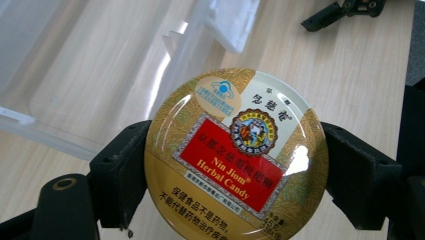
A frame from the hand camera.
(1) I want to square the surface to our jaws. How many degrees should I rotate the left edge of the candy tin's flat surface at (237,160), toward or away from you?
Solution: 0°
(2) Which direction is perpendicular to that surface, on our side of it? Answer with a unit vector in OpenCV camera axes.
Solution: x=0.00, y=-0.10, z=-0.99
